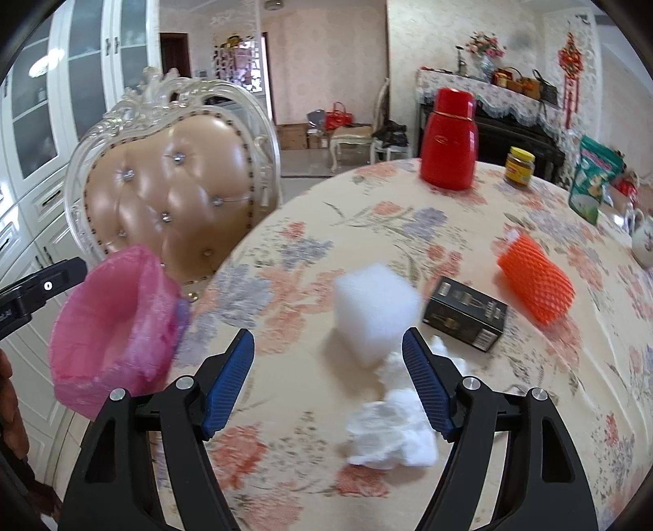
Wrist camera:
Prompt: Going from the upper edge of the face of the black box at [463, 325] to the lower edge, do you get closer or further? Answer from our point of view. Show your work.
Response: Normal (right, down, forward): (-0.62, 0.50, -0.60)
Result: Further

